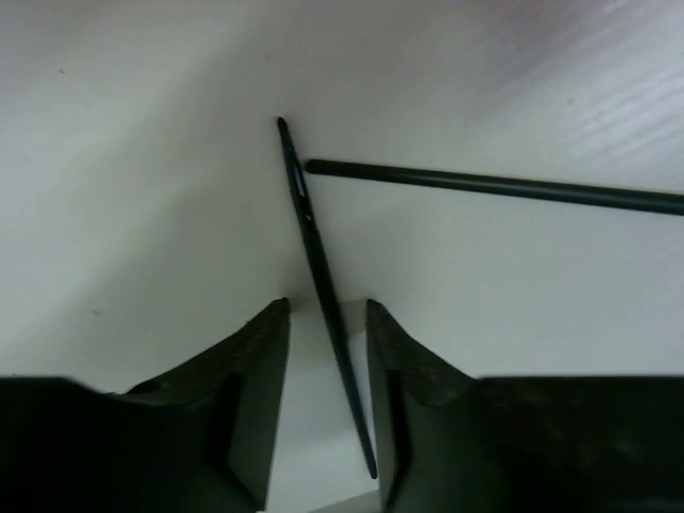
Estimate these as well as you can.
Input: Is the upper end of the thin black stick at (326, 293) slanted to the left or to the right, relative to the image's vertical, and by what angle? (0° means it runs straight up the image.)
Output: 15 degrees to the left
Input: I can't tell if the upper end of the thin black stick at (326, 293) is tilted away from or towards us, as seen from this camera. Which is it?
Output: towards us
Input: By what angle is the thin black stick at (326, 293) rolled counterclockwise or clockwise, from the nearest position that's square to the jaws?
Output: 12 degrees counterclockwise
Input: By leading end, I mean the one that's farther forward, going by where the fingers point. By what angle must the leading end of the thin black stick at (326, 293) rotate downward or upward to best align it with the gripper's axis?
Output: turn it 68 degrees downward
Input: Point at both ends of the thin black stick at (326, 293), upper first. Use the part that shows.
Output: (280, 117) and (374, 478)
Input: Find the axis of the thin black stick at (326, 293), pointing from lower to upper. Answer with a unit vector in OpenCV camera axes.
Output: (-0.20, -0.87, -0.45)
